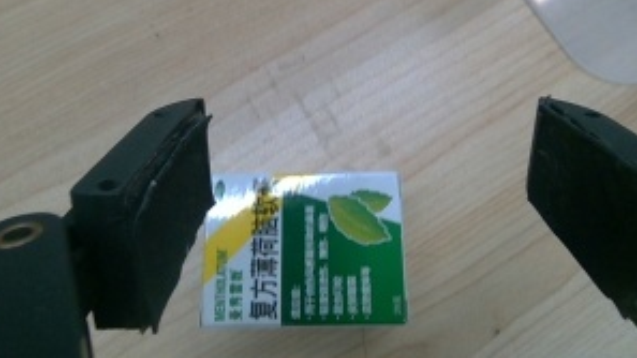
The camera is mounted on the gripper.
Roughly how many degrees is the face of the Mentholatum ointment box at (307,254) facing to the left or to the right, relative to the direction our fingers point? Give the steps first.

Normal (right, down, forward): [-0.02, -0.14, -0.99]
Fingers: [0.01, -0.47, 0.88]
Result: 1 deg to the left.

